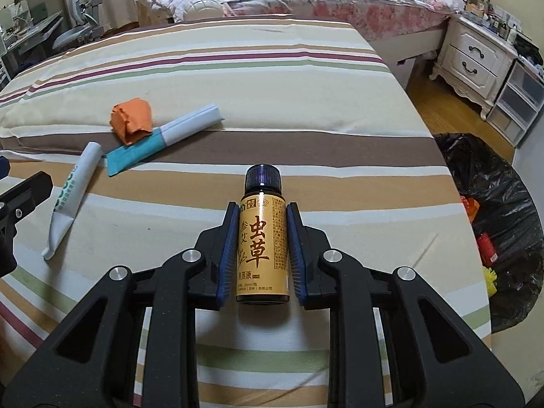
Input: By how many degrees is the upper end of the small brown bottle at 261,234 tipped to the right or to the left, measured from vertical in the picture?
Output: Right by 1 degree
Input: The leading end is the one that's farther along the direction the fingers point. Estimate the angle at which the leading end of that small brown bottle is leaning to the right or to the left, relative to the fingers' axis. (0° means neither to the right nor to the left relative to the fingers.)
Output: 0 degrees
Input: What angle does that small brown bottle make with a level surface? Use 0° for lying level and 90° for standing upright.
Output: 2 degrees
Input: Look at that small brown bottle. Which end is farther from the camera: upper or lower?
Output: Upper
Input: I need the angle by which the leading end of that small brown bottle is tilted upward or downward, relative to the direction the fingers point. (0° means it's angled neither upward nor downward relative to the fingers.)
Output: Up by 32 degrees
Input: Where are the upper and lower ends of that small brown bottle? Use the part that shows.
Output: 262,164 and 260,304
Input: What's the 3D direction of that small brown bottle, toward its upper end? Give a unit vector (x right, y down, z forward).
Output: (-0.02, -0.86, 0.50)
